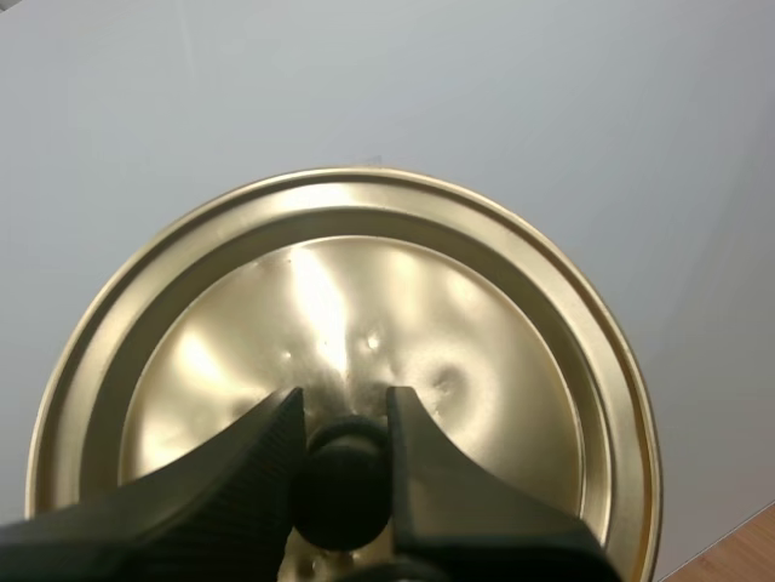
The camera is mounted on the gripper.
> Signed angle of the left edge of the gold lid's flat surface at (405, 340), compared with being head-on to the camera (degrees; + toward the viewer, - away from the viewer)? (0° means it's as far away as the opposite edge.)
2
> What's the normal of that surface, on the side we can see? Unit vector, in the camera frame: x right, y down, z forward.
(0.01, -0.08, -1.00)
